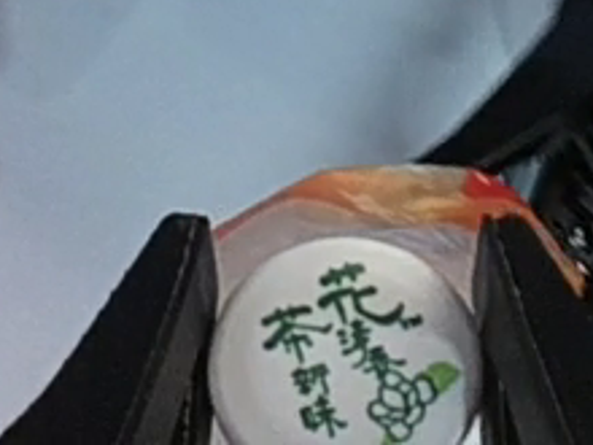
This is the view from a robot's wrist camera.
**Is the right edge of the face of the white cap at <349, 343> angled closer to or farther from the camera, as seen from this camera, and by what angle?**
4° farther from the camera.

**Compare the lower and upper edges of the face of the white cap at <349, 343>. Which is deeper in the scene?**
The upper edge.

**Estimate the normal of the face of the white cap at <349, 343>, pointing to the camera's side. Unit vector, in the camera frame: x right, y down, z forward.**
(0.02, -0.28, -0.96)

